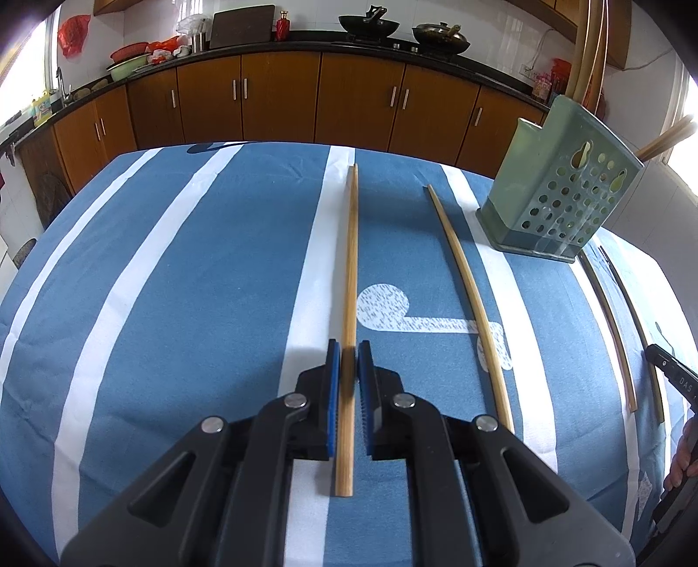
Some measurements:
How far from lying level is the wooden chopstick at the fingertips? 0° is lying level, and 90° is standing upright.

1 degree.

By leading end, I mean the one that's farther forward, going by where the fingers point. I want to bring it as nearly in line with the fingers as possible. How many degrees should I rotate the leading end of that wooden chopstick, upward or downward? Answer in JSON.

{"turn": "down", "degrees": 35}

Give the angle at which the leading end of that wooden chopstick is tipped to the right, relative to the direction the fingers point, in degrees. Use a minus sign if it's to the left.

3

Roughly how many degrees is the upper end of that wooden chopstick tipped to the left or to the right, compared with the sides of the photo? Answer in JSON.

{"direction": "right", "degrees": 2}

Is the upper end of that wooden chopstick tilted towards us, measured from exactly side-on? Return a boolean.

False

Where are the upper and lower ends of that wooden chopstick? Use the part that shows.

<355, 164> and <342, 496>

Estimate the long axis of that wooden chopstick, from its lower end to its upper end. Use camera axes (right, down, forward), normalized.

x=0.03, y=-0.76, z=0.64

